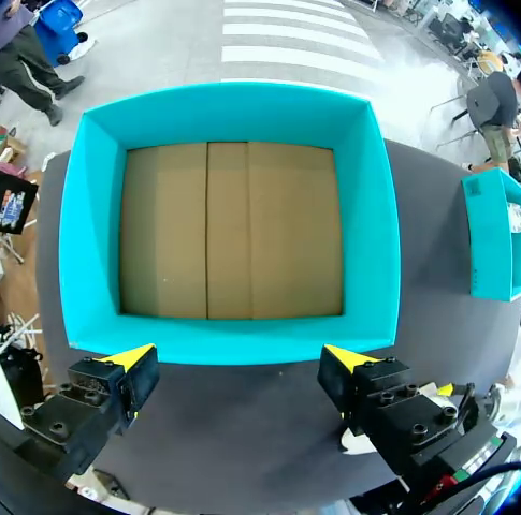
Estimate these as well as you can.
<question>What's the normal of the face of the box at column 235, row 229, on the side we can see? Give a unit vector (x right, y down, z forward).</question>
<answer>x=0.10, y=-0.02, z=-0.99</answer>
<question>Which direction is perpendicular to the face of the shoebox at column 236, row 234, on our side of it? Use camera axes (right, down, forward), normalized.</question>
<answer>x=0.10, y=-0.02, z=-0.99</answer>
